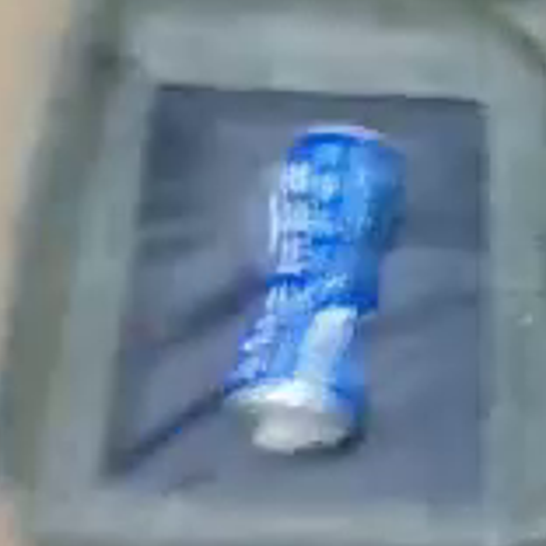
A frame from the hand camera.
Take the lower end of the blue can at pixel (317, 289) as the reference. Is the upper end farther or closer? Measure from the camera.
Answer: farther
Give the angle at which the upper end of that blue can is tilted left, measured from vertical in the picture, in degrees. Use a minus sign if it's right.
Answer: -10
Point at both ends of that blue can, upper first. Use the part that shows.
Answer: (347, 125) and (290, 453)
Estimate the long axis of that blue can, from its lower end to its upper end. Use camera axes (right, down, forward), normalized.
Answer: (0.17, -0.84, 0.52)
